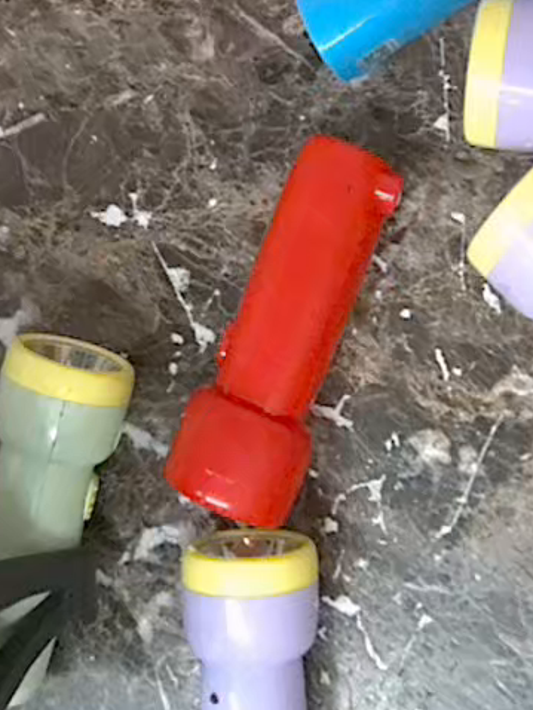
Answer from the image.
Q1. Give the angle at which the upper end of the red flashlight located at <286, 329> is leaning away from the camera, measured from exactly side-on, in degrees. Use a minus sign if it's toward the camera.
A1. 0

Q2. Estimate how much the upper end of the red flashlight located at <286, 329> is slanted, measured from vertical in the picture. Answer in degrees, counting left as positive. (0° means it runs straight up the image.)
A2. -20

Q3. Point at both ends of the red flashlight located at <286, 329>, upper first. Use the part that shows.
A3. <352, 145> and <218, 516>

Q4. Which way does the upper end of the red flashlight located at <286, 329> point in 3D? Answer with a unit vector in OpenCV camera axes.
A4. [0.36, -0.93, -0.03]

